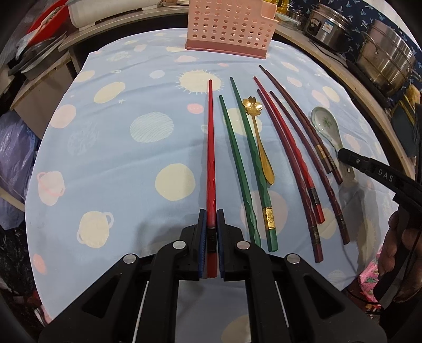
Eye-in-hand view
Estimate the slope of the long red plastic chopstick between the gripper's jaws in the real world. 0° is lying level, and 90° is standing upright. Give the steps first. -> Ends: upper (210, 79); lower (212, 277)
Axis, lower to upper (right, down, forward): [-0.01, -0.86, 0.51]
Up: [0.12, -0.44, -0.89]
Result: 4°
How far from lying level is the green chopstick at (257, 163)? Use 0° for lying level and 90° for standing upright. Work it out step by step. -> Ends: lower (273, 251); upper (230, 77)
Axis, upper to lower (right, down, forward): [0.09, 0.90, -0.43]
Up: [0.12, -0.44, -0.89]
Result: 0°
